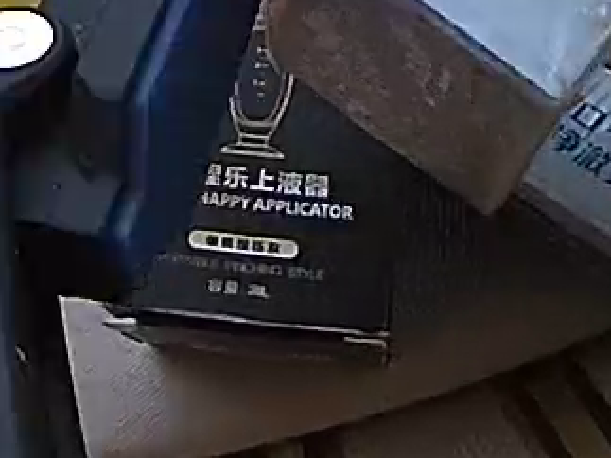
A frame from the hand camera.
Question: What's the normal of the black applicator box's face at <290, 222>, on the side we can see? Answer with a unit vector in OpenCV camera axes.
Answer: [-0.02, -0.21, -0.98]

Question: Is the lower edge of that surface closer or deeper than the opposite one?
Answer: closer

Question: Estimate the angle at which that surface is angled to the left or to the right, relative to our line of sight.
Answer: left by 2 deg

